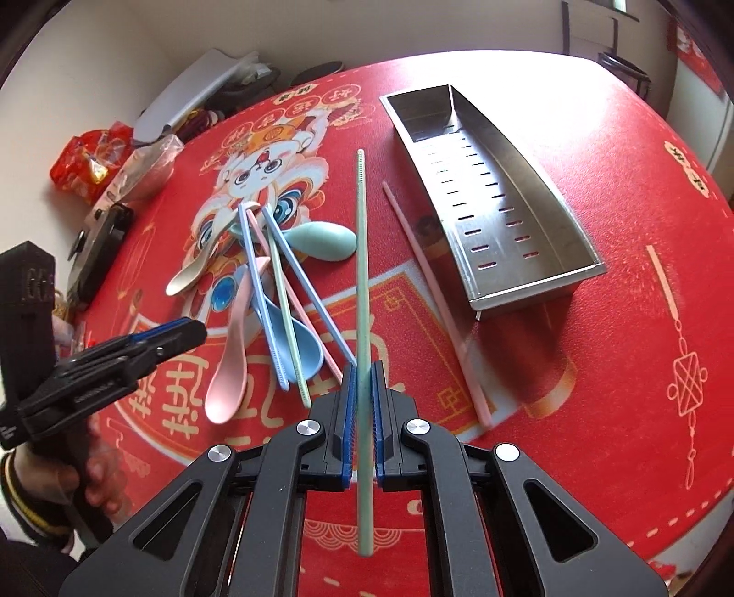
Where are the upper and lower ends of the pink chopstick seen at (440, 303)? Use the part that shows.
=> (382, 181) and (488, 429)
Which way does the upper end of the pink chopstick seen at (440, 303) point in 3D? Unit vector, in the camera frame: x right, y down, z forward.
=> x=-0.26, y=-0.84, z=0.47
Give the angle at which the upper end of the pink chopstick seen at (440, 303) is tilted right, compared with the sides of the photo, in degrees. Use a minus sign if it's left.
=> -23
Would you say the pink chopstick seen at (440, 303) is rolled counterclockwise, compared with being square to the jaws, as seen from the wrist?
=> Yes.
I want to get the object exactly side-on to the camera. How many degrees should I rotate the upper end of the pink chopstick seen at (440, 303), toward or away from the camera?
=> Turn it 28 deg toward the camera.
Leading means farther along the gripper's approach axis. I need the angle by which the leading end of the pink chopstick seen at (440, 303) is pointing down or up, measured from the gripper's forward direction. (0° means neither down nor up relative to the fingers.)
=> 47 deg up.
